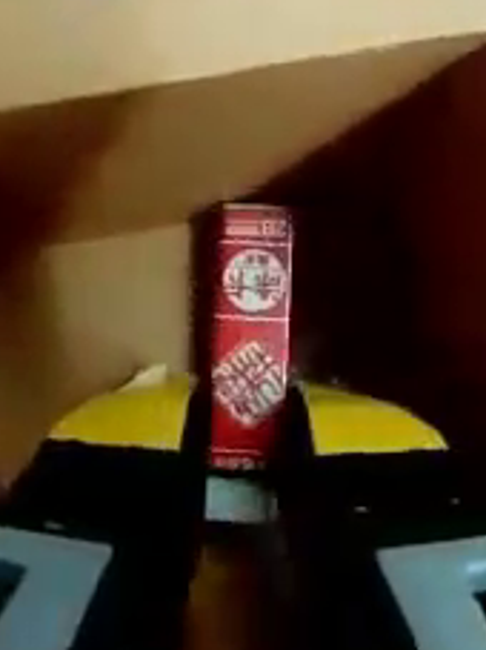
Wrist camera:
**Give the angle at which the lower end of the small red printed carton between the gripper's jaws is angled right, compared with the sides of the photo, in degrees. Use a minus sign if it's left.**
-3

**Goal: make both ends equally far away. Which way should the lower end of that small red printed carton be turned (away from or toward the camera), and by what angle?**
Turn it 2° toward the camera.

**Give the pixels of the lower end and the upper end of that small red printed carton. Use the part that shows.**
column 240, row 472 and column 255, row 204

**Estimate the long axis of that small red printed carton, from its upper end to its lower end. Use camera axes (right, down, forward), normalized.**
[-0.05, 1.00, 0.00]

